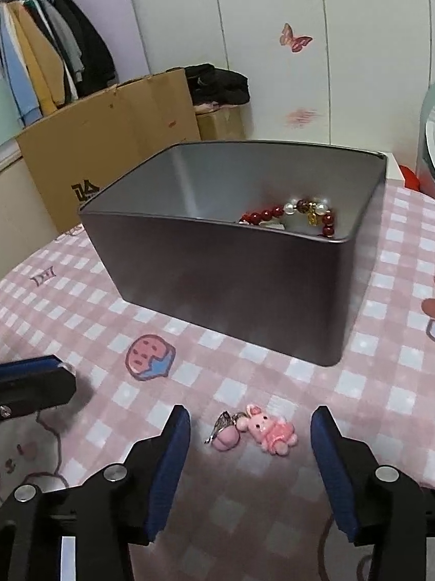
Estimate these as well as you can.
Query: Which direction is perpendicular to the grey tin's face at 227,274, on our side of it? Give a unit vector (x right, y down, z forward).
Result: [-0.50, 0.66, -0.56]
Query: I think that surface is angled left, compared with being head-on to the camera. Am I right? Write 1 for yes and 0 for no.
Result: 1
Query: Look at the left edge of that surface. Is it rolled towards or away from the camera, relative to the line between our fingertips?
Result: away
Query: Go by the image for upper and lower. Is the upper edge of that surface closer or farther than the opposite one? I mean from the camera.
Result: closer
